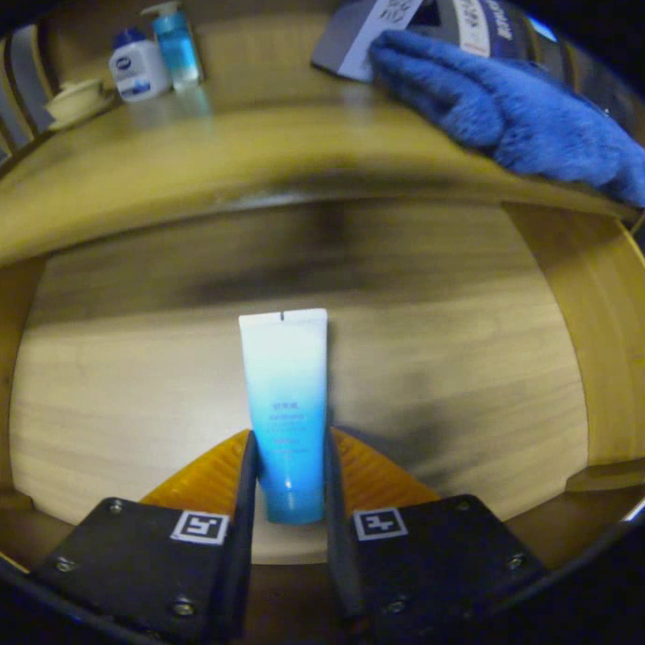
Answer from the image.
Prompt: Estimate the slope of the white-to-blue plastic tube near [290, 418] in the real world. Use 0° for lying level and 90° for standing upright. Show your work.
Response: Ends: upper [284, 309]; lower [295, 526]
Axis, lower to upper (right, down, forward): [-0.06, -0.98, 0.19]
Up: [0.03, -0.39, -0.92]
Result: 12 degrees

